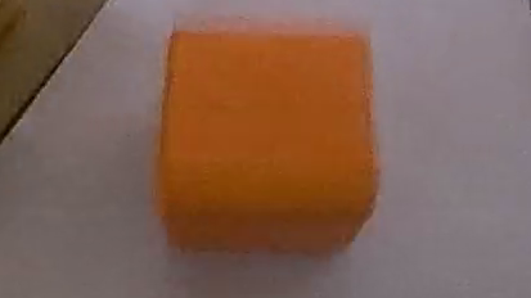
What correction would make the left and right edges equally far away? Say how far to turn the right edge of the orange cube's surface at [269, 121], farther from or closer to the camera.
Turn it 2 deg closer to the camera.
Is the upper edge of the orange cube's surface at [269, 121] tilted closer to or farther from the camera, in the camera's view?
Farther from the camera.
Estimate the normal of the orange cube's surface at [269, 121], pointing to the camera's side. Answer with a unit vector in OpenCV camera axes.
[0.02, -0.34, -0.94]
